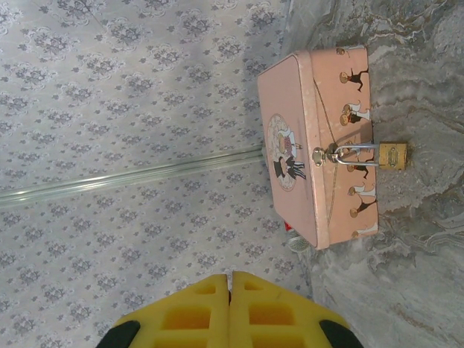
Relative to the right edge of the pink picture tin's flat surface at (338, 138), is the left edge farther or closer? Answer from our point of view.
Closer
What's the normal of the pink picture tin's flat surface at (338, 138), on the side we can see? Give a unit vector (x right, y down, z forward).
[0.21, 0.15, -0.97]
